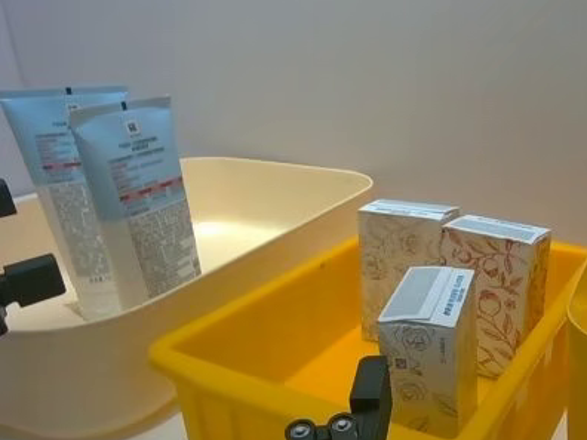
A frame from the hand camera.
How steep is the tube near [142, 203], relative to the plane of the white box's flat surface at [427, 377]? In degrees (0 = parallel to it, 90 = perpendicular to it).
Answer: 9 degrees
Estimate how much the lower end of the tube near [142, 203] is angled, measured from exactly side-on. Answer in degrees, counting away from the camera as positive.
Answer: 5
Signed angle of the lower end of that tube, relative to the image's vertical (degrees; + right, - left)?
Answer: 11
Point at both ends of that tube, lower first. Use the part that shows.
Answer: [161, 302] and [122, 99]
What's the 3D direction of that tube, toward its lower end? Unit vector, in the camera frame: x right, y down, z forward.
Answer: [0.12, 0.98, 0.13]
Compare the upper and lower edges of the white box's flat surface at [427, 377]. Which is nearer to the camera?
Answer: upper
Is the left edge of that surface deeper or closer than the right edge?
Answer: deeper
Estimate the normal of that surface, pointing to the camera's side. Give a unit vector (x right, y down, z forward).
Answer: [-0.47, 0.33, -0.82]
